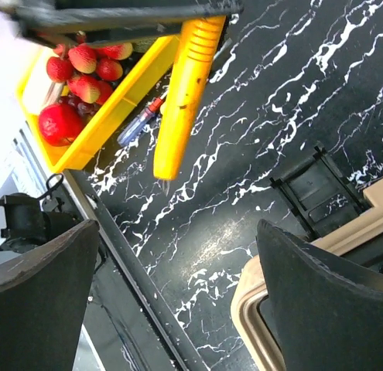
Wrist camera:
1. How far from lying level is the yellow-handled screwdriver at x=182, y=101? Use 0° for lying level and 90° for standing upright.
30°
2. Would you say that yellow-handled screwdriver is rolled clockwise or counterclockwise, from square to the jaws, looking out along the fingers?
CW
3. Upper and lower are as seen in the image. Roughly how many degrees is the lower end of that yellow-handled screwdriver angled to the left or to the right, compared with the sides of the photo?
left by 14°
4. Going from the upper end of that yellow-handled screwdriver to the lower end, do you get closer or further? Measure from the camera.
further
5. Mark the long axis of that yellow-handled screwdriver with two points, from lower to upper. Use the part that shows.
x=163, y=180 and x=204, y=10
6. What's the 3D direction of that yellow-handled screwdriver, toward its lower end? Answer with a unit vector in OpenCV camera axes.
x=-0.24, y=0.76, z=0.60
